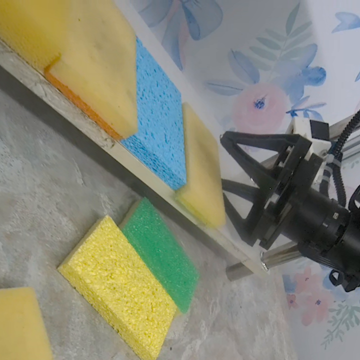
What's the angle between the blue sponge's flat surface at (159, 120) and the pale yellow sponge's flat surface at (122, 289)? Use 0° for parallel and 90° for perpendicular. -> 1 deg.
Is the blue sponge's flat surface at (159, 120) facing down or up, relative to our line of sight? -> Up.
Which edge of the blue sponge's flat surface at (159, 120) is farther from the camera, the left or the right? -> The right edge.
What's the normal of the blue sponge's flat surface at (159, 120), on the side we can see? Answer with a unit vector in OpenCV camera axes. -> [0.80, -0.40, -0.45]
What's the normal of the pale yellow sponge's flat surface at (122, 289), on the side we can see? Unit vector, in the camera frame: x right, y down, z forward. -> [0.80, -0.41, -0.44]
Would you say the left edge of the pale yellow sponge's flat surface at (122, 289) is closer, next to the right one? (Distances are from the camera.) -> Yes.
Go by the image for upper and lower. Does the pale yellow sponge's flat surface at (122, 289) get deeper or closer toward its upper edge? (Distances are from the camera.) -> Deeper.
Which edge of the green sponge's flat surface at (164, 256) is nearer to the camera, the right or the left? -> The left edge.
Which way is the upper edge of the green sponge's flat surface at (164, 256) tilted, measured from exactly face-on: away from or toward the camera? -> Away from the camera.
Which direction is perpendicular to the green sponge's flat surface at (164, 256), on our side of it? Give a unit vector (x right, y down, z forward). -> [0.79, -0.41, -0.45]
